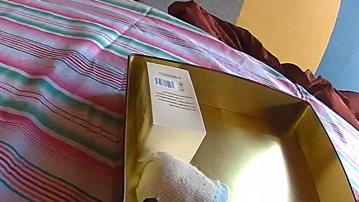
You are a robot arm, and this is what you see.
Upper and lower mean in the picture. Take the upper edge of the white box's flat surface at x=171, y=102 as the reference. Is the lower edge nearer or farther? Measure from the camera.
nearer
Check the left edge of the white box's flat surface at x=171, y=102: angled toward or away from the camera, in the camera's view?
toward
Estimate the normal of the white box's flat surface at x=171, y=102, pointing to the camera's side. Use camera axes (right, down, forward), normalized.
x=0.35, y=-0.75, z=-0.56
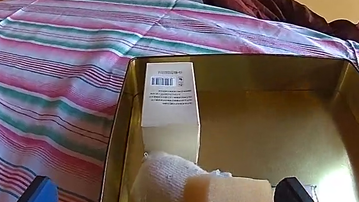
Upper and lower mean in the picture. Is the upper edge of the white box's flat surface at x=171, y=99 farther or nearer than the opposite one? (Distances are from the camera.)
farther
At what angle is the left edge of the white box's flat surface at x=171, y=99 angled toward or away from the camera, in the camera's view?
1 degree away
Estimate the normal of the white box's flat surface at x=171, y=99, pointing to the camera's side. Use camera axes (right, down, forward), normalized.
x=0.01, y=-0.76, z=-0.65
